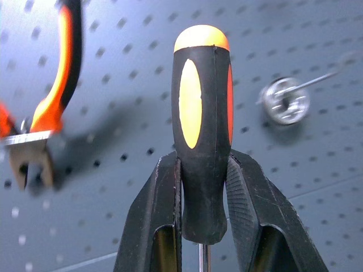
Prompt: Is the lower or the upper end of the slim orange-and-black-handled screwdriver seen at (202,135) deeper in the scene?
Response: lower

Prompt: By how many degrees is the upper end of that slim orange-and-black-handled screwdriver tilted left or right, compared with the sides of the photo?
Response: left by 2°

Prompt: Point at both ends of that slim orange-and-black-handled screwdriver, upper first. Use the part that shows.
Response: (198,25) and (206,244)

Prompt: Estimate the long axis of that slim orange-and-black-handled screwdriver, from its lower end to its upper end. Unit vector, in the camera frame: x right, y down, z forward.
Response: (-0.04, -0.99, -0.12)

